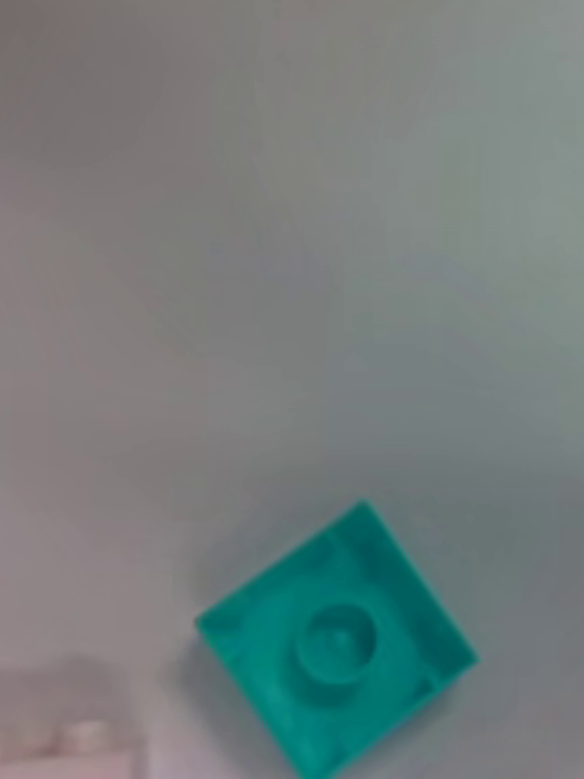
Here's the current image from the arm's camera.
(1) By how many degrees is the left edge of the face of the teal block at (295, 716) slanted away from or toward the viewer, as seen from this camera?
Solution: 2 deg away from the viewer
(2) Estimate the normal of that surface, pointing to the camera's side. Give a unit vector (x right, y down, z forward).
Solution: (-0.04, -0.23, -0.97)
